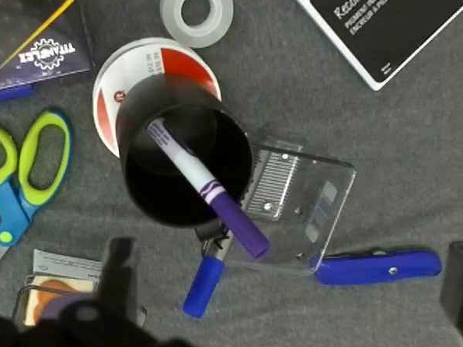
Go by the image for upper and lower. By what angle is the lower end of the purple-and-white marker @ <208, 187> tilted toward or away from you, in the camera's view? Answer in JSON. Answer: {"direction": "toward", "degrees": 22}
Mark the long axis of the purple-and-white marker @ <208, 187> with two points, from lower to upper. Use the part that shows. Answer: <265, 253> and <150, 122>
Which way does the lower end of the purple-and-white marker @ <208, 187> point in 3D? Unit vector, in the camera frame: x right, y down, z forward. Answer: (0.63, 0.69, -0.36)
